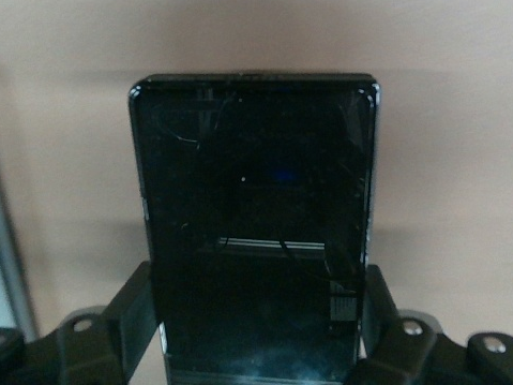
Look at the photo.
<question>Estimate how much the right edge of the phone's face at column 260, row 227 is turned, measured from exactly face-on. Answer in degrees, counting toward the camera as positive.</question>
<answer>7</answer>
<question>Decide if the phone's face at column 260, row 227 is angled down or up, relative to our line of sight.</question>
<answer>down</answer>
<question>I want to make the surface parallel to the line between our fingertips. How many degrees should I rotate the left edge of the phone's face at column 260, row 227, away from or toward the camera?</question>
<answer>turn it 3° toward the camera</answer>
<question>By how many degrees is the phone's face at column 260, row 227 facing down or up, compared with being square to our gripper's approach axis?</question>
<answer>10° down</answer>
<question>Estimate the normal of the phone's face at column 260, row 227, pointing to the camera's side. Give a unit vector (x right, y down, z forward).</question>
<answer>[-0.12, 0.43, -0.90]</answer>
